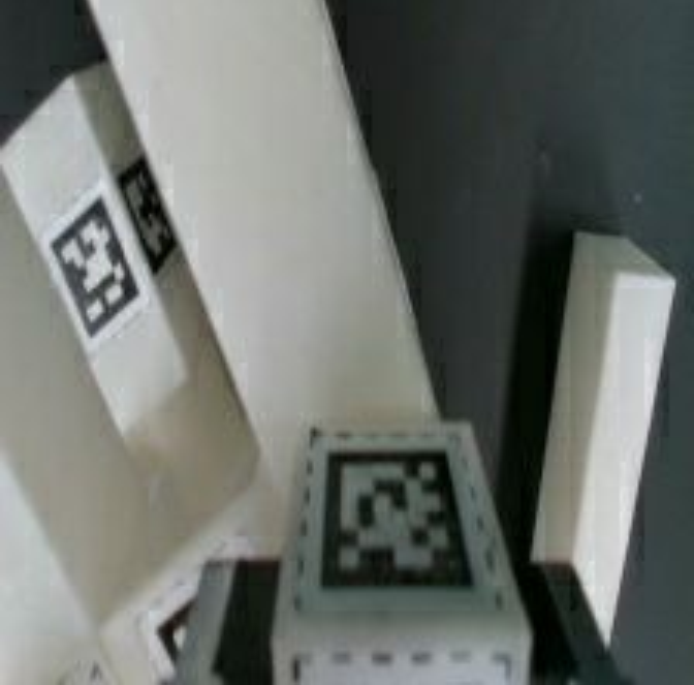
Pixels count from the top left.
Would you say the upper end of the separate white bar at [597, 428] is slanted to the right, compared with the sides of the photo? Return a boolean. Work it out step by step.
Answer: Ends: upper [629, 240]; lower [566, 614]
Result: true
